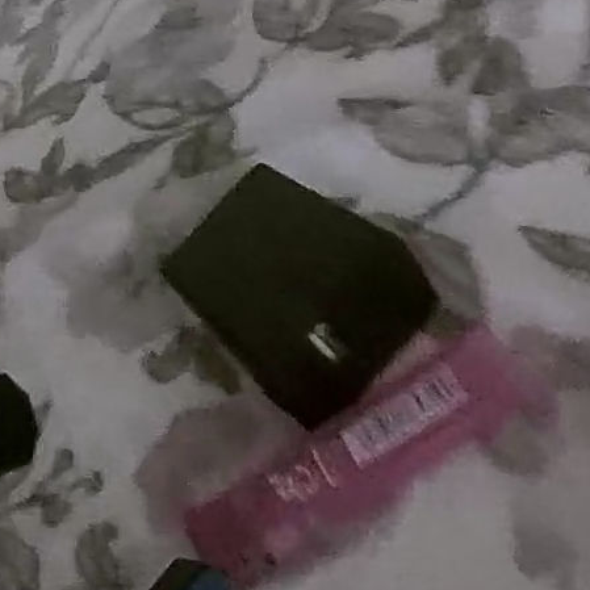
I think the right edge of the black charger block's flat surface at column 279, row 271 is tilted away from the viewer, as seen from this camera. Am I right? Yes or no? No
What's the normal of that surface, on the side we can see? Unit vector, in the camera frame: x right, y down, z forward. x=-0.48, y=-0.50, z=-0.72
